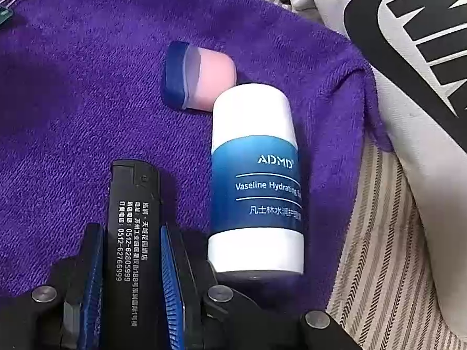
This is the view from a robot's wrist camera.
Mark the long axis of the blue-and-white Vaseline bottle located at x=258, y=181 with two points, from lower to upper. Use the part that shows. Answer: x=255, y=278 and x=253, y=83
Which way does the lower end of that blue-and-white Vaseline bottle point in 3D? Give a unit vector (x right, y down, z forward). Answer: (-0.02, 0.90, -0.44)
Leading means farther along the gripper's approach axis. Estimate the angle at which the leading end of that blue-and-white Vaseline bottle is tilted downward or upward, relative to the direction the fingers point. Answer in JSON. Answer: {"direction": "up", "degrees": 46}
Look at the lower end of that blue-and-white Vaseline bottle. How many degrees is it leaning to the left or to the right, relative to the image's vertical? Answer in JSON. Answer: {"direction": "right", "degrees": 1}
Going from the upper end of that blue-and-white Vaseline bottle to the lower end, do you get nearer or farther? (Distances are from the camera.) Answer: nearer
